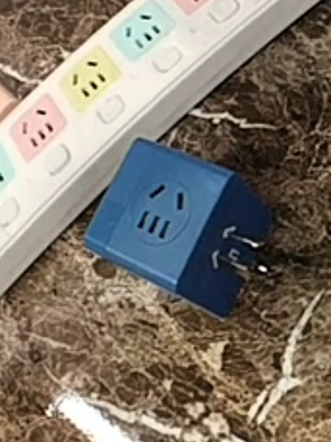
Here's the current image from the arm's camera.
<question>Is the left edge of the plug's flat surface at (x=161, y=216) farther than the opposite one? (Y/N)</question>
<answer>Y</answer>
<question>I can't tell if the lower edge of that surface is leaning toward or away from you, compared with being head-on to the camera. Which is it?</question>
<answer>toward me</answer>
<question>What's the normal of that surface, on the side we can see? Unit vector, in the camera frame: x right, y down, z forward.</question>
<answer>(-0.45, -0.33, -0.83)</answer>
